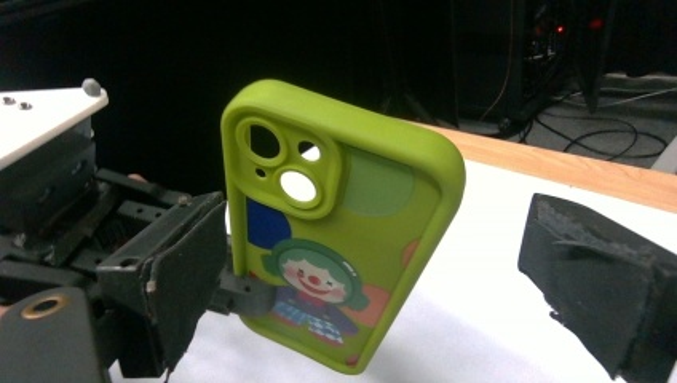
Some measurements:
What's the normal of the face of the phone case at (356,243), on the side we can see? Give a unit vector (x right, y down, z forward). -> [-0.34, 0.59, -0.73]
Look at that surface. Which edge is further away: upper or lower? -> the lower edge
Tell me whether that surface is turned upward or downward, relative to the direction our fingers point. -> downward
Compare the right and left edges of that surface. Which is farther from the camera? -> the left edge
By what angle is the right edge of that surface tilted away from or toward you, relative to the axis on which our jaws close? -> toward me by 20°
